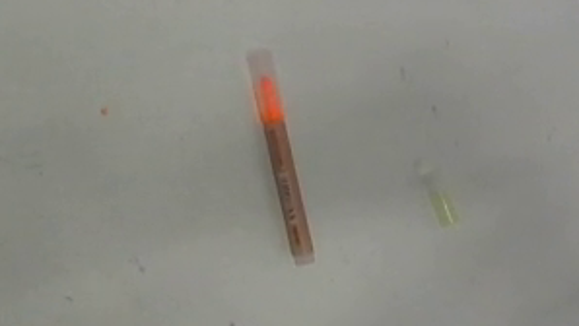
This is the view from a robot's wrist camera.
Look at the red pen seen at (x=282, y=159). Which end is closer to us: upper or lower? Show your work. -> Ends: upper (x=256, y=50); lower (x=307, y=263)
Axis, lower to upper (right, down, forward): (-0.21, -0.96, 0.16)
Result: lower
